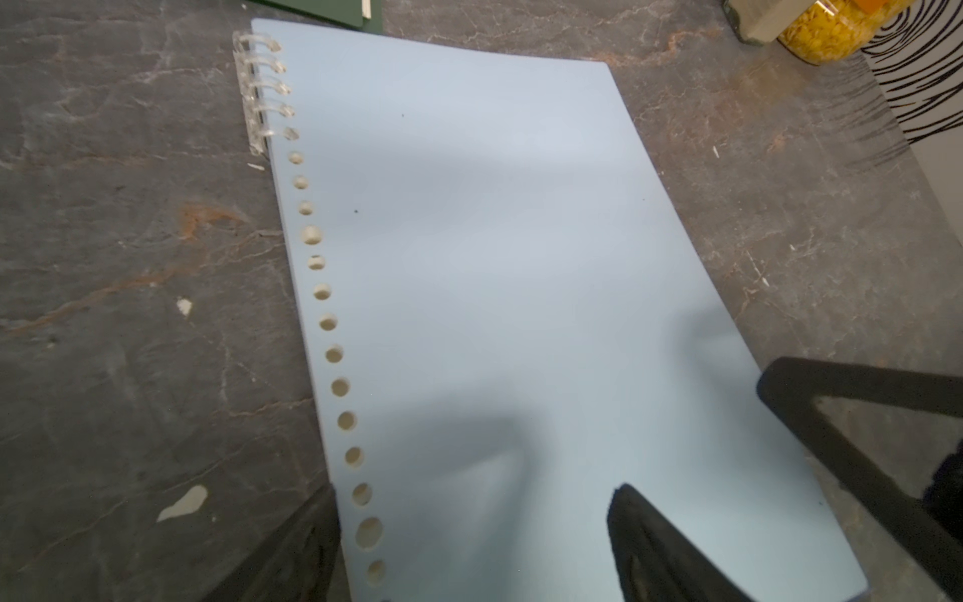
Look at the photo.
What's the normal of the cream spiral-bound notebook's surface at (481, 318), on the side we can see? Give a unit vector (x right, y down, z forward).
[0.32, -0.31, -0.90]
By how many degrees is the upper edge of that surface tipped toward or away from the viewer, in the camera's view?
Away from the viewer by 16°.
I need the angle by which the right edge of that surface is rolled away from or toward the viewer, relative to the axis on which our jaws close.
Away from the viewer by 18°.
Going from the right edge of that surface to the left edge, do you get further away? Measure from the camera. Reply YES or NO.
NO
